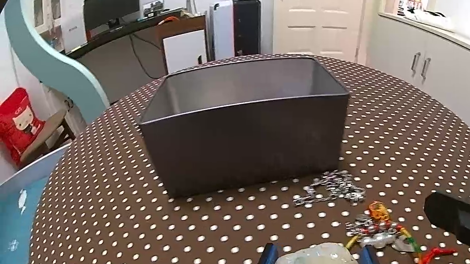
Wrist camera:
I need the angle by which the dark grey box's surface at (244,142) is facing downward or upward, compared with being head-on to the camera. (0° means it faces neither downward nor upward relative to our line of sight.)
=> 35° downward
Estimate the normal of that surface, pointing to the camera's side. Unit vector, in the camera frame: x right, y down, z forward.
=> [0.04, 0.54, -0.84]
